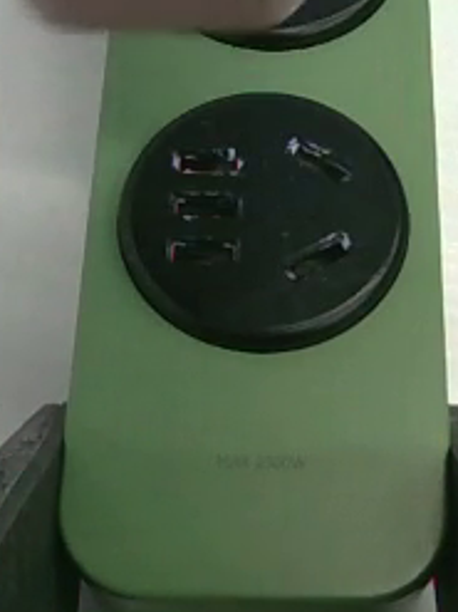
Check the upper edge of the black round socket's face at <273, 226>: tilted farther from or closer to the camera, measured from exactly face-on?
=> farther from the camera
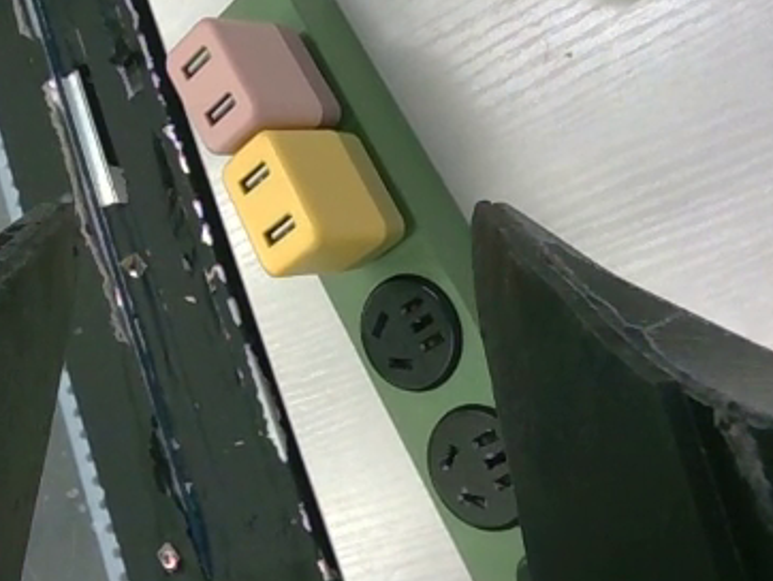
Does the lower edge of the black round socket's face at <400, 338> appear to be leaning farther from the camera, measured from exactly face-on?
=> yes
